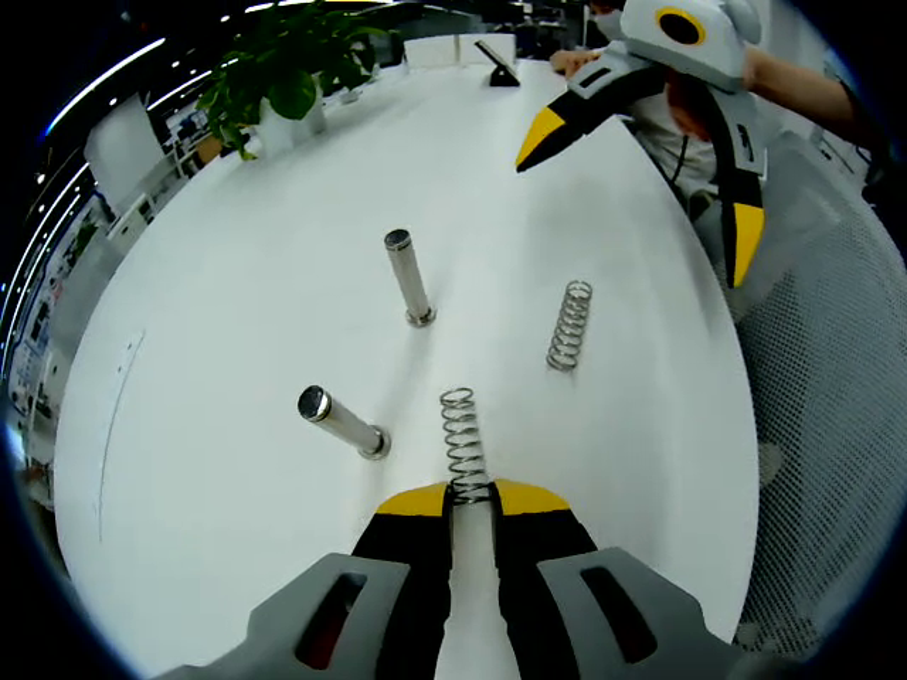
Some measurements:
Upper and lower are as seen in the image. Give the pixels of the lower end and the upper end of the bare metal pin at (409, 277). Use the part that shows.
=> (423, 325) and (395, 229)
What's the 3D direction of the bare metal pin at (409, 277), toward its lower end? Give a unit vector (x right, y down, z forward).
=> x=0.09, y=0.51, z=0.86
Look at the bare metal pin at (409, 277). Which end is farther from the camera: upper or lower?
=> Lower.
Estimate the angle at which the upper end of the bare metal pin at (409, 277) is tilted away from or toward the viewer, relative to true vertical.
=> 1 degree toward.
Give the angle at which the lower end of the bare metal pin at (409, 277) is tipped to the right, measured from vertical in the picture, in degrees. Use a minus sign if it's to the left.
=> 16
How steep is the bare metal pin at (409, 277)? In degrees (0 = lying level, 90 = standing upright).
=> 89 degrees.
